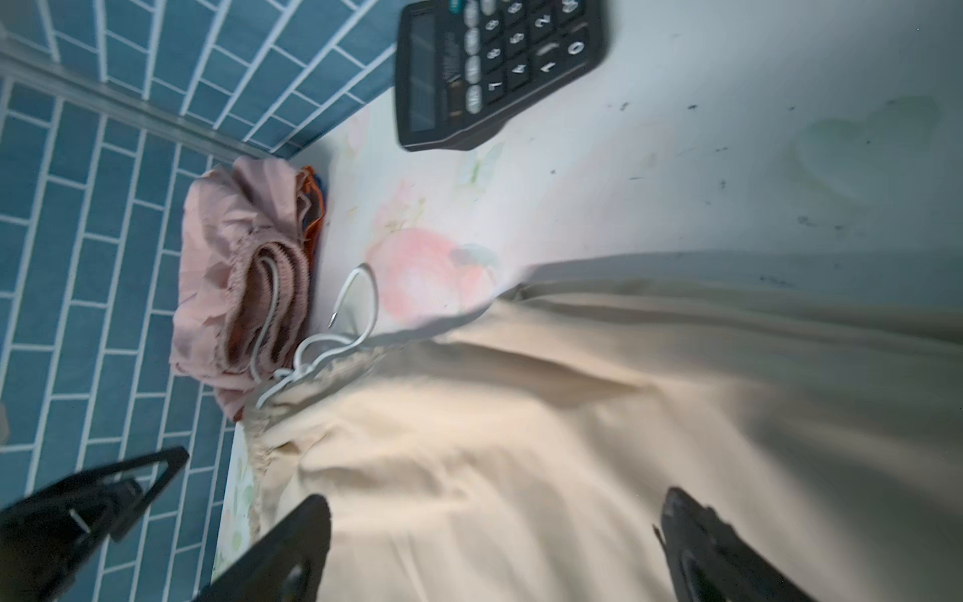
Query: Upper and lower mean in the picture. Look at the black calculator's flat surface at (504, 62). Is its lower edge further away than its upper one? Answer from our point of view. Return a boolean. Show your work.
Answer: Normal (right, down, forward): [-0.57, -0.13, -0.81]
Result: false
